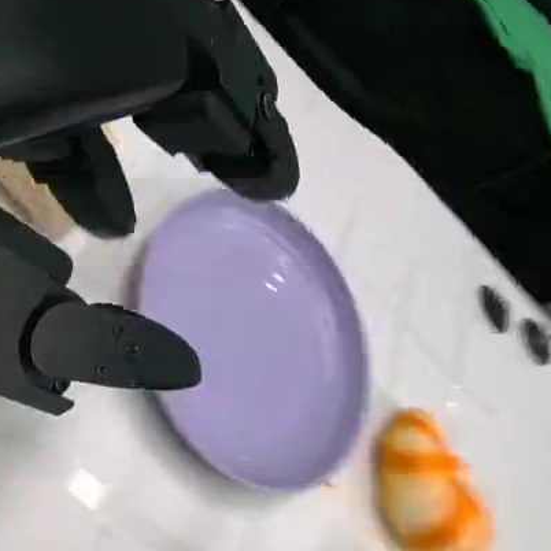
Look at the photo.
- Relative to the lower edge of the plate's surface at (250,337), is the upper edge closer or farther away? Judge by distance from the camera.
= Farther away
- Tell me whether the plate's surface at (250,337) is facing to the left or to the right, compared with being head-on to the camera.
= Right
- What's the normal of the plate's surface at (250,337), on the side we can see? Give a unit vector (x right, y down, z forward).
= [0.68, -0.33, -0.66]
